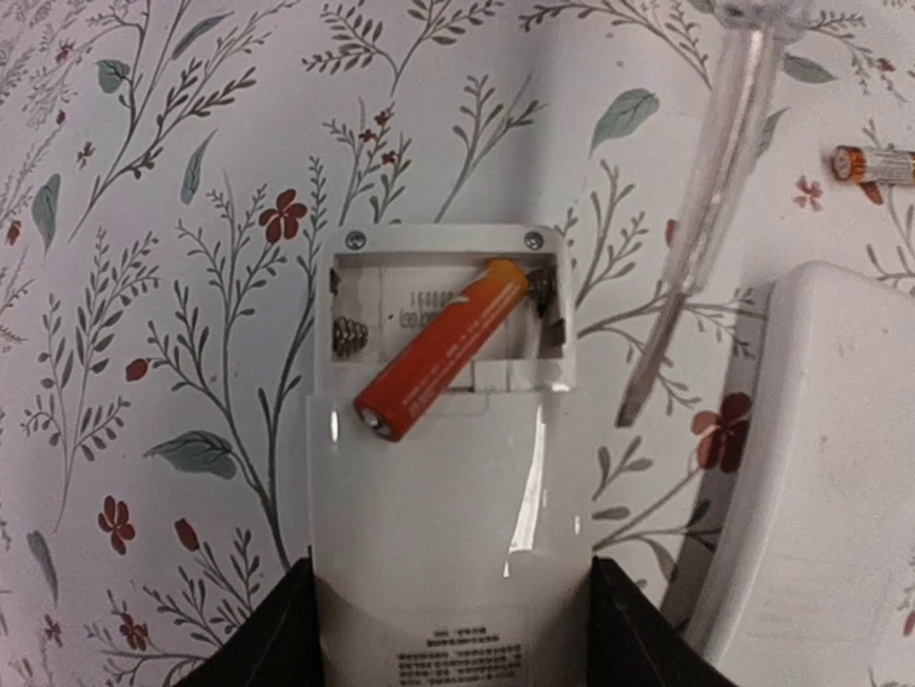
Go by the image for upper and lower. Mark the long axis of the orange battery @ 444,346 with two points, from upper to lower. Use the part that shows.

519,266 and 369,427

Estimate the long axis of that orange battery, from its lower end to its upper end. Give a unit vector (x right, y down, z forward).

[0.63, -0.69, 0.35]

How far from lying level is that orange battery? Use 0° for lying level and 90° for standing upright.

19 degrees

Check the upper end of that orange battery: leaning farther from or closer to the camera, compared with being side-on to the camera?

Farther from the camera

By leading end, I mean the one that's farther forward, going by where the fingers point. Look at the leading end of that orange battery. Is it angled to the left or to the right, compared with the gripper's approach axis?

To the right

